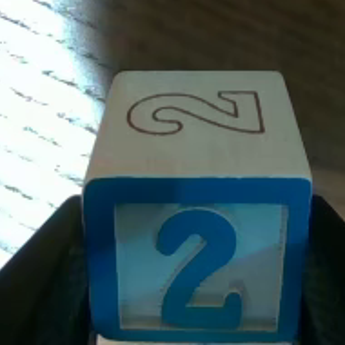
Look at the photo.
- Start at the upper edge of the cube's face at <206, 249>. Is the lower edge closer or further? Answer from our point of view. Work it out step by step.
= Normal (right, down, forward): x=-0.06, y=0.52, z=-0.85
Result: Further.
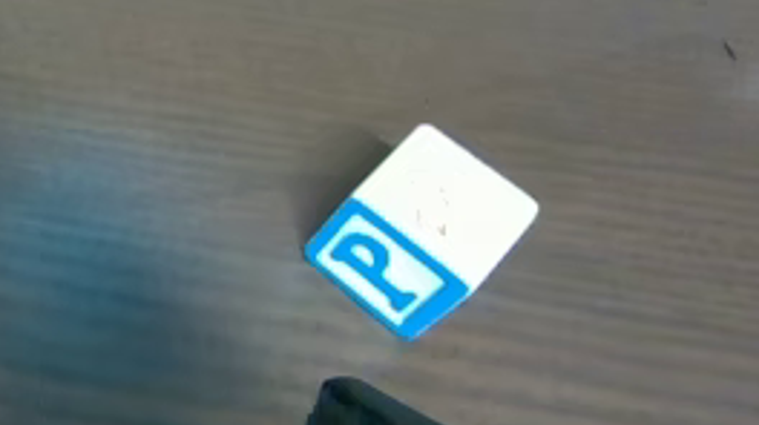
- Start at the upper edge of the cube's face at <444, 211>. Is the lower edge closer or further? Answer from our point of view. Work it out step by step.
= Normal (right, down, forward): x=0.41, y=-0.46, z=-0.78
Result: Closer.
